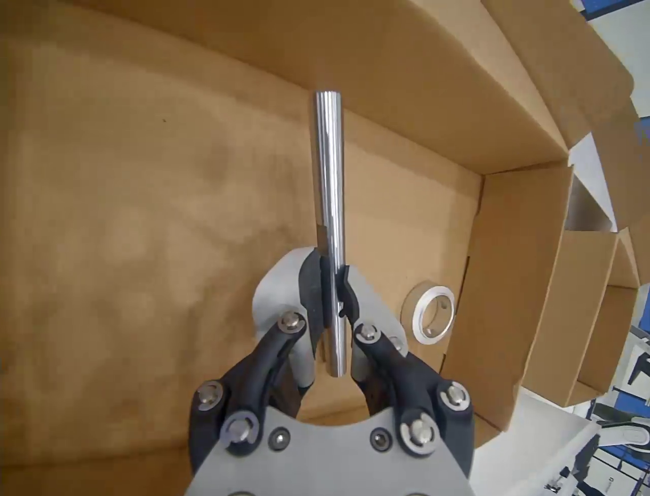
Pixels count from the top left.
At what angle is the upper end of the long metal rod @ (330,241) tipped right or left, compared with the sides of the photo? Left by 2 deg.
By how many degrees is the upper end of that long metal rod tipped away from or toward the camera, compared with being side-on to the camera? Toward by 20 deg.
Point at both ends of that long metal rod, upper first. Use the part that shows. (324,91) and (335,376)
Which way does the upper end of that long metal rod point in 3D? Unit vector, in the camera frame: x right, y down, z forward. x=-0.05, y=-0.96, z=-0.28
